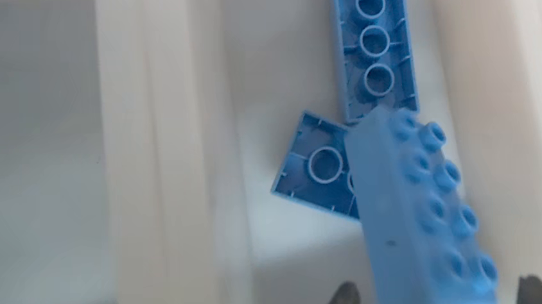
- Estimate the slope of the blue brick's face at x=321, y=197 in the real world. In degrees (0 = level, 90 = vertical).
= 2 degrees.
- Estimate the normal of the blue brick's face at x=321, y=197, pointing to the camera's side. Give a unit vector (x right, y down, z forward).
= x=-0.02, y=0.01, z=-1.00
